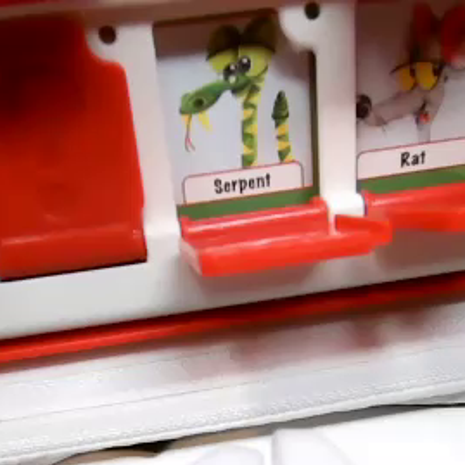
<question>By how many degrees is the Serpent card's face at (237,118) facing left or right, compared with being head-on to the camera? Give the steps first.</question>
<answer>Normal (right, down, forward): [0.17, 0.18, -0.97]
Result: 10° right</answer>
